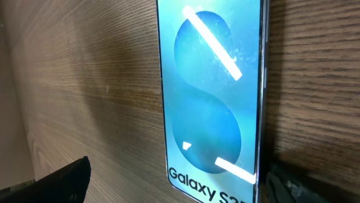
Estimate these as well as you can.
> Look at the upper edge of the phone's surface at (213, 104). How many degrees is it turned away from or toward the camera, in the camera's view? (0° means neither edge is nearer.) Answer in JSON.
{"direction": "toward", "degrees": 13}
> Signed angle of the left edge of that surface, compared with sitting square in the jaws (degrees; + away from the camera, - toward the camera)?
41
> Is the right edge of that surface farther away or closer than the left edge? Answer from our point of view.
Closer
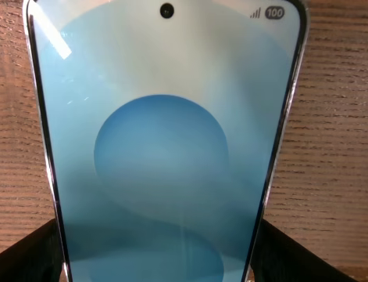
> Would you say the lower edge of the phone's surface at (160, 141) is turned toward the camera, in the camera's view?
No
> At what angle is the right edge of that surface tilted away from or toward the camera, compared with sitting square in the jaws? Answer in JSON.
{"direction": "away", "degrees": 1}
